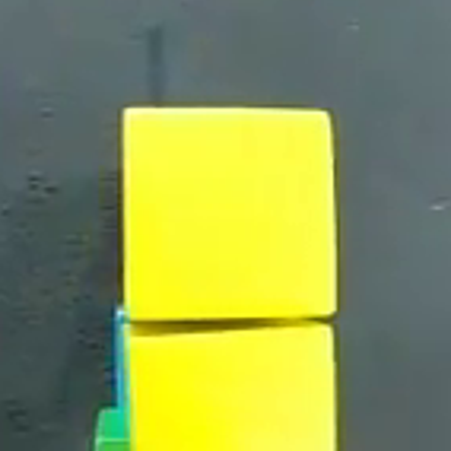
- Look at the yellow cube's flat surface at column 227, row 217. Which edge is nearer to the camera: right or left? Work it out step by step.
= Normal (right, down, forward): x=0.15, y=-0.07, z=-0.99
Result: the left edge
